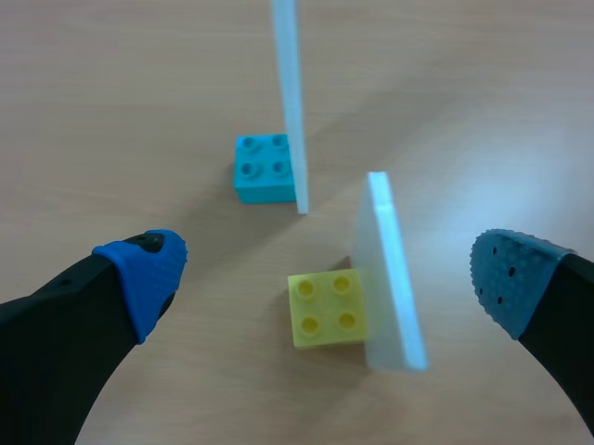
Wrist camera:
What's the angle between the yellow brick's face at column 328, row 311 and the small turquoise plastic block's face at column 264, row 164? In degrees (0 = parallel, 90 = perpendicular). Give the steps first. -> Normal (right, down, forward): x=-0.04, y=-0.35, z=-0.94
Other normal: x=-0.03, y=-0.36, z=-0.93
Result: 1°
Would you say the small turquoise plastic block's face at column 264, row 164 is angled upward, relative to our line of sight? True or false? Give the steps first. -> Normal (right, down, forward): x=-0.03, y=-0.36, z=-0.93
Result: true
